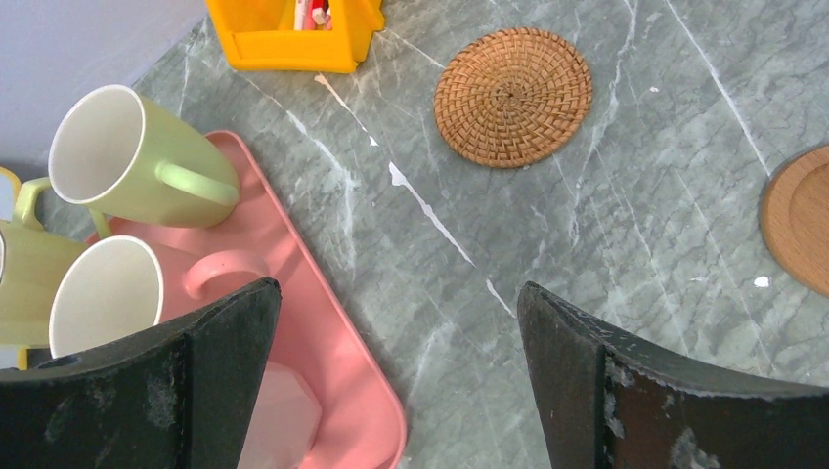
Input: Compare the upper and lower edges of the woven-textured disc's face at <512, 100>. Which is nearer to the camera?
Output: lower
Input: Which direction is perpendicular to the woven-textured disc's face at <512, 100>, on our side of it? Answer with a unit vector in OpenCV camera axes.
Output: x=-0.31, y=-0.24, z=-0.92
